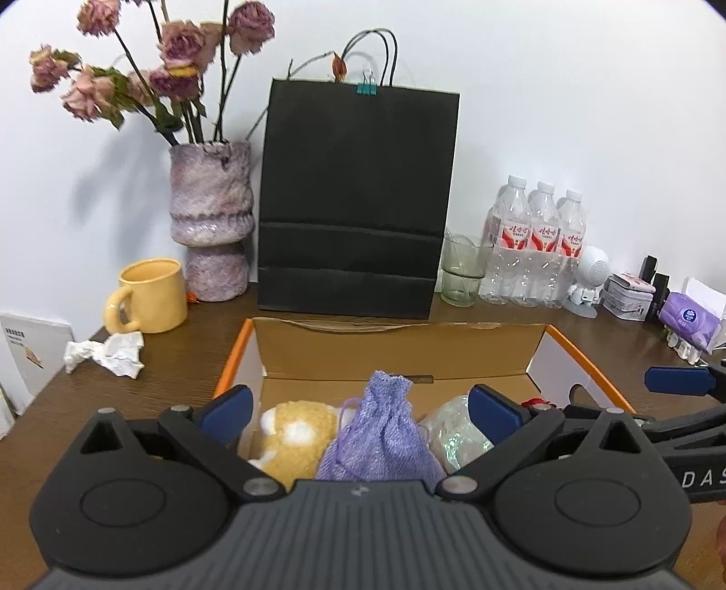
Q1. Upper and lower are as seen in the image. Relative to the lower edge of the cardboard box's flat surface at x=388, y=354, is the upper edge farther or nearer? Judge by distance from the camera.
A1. Nearer.

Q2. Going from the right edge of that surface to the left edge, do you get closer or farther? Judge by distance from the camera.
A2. Closer.

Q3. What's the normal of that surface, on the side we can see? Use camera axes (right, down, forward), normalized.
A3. x=0.10, y=0.39, z=-0.91

